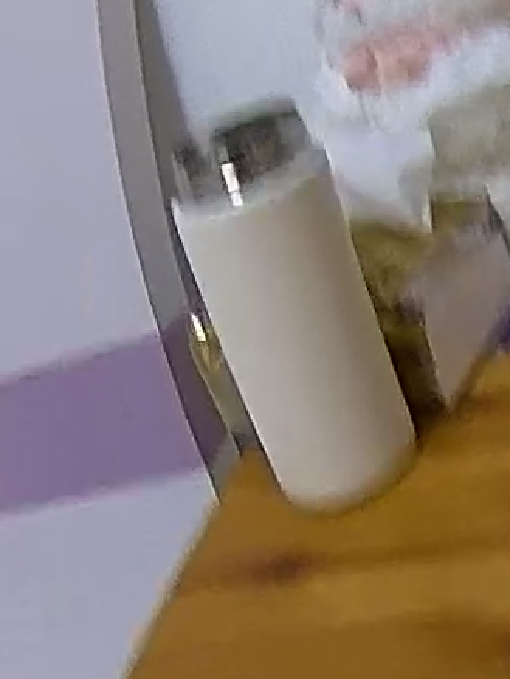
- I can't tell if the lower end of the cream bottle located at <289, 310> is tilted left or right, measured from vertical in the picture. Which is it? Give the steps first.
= Ends: lower <361, 498>; upper <231, 118>
Result: Right
